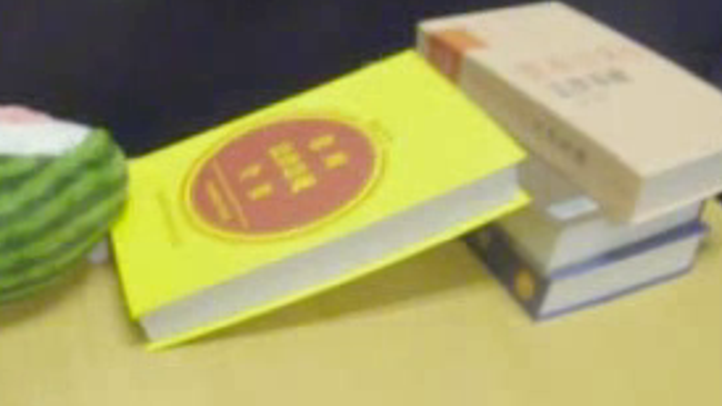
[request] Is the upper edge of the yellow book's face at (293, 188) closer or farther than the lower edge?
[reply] farther
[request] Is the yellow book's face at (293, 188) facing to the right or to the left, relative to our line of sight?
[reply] left
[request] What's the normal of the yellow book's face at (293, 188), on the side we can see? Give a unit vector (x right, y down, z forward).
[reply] x=-0.19, y=-0.71, z=-0.68
